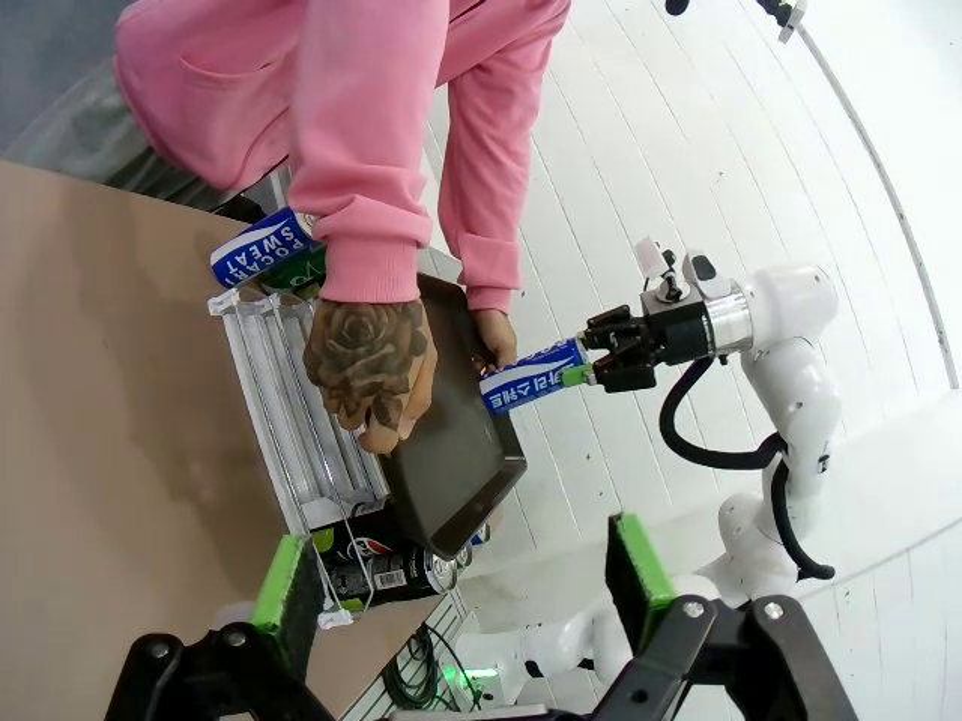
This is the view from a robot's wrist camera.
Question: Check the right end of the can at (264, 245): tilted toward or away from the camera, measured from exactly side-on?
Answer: toward

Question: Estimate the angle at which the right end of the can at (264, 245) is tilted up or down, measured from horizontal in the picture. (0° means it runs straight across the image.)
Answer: up by 29°

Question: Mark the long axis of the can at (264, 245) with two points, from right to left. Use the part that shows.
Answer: (315, 218) and (214, 274)

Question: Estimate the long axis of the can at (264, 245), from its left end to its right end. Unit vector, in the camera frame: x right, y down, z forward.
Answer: [0.91, -0.32, -0.26]

